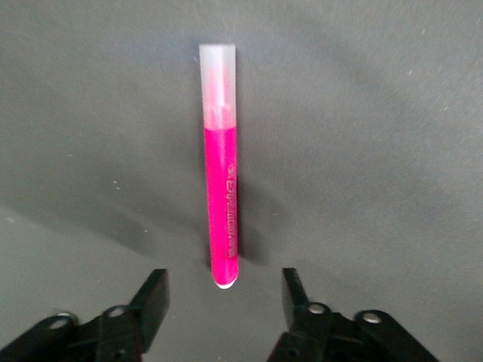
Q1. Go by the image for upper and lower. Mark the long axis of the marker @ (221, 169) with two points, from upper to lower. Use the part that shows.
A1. (217, 44) and (224, 288)

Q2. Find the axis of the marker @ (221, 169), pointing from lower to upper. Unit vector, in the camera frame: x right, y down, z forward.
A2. [0.00, -0.92, -0.39]

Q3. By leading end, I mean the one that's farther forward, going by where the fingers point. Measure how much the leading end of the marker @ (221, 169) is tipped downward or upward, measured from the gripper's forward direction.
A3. Downward by 72°.

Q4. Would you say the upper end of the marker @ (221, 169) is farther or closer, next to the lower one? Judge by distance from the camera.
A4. Closer.

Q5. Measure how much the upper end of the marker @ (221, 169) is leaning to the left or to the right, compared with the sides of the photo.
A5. To the left by 2°.

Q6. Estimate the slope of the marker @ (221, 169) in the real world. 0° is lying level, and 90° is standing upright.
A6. 2°.

